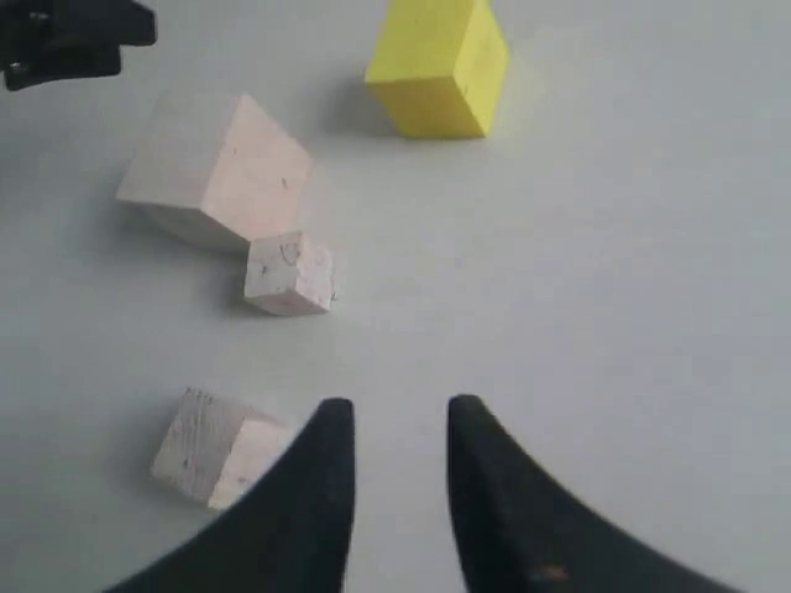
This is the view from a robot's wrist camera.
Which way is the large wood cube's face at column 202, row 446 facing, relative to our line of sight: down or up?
Up
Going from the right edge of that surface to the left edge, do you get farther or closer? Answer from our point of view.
Farther
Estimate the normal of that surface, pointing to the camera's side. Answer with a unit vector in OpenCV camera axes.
x=-0.44, y=-0.33, z=-0.83
